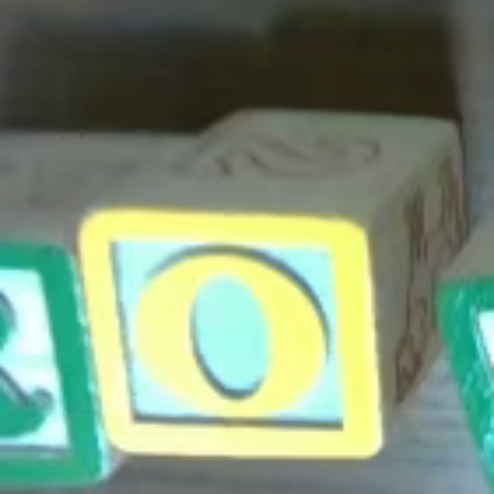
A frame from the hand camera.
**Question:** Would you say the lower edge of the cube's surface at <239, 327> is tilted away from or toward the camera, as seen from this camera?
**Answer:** away from the camera

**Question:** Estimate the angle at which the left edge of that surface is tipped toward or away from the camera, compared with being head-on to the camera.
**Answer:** 28 deg away from the camera

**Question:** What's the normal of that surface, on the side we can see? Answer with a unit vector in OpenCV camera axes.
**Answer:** (-0.42, 0.38, -0.82)

